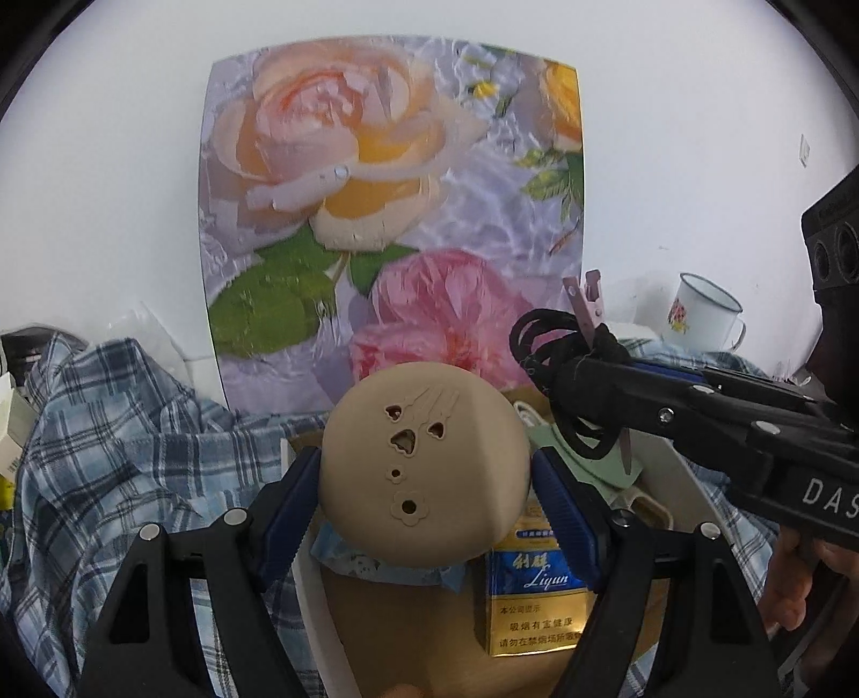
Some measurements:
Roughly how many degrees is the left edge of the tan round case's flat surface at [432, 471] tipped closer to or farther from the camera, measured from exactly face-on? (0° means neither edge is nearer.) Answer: closer by 2°
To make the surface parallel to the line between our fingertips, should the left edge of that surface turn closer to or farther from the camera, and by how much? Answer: 0°
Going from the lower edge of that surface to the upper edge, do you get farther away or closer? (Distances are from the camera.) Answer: farther away
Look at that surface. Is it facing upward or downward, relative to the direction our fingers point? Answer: up
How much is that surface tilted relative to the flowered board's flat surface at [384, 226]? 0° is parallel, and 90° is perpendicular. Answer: 51°
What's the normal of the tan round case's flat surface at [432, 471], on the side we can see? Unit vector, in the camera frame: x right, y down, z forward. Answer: [0.02, -0.51, -0.86]
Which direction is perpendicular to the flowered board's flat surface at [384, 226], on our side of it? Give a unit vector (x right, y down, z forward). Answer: [0.18, 0.33, -0.93]
